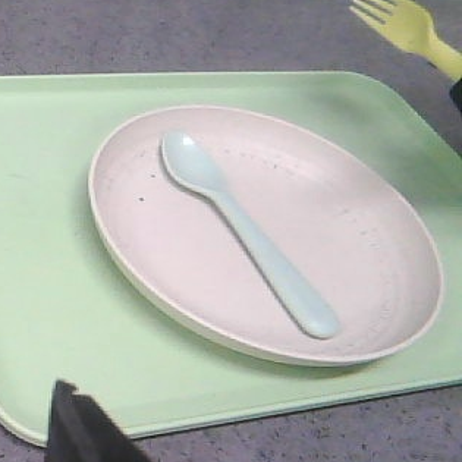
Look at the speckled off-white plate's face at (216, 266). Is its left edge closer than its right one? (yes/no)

Yes

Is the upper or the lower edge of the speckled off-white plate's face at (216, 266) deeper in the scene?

Upper

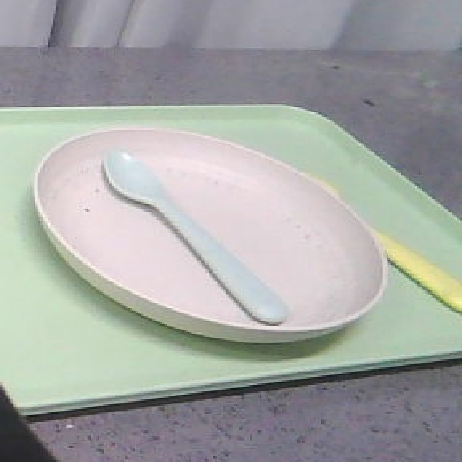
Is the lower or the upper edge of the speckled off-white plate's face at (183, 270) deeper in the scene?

Upper

